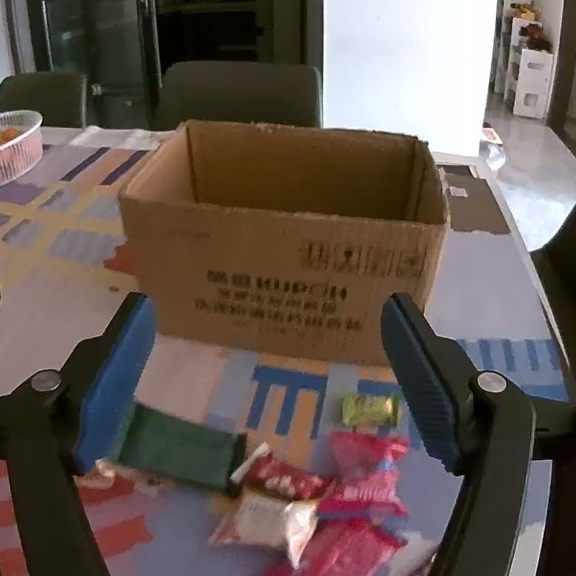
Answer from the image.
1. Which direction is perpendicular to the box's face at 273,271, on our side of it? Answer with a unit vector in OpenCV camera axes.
(-0.18, 0.69, -0.70)
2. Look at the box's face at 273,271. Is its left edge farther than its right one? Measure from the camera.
yep
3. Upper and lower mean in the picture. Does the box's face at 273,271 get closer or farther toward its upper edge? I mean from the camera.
closer
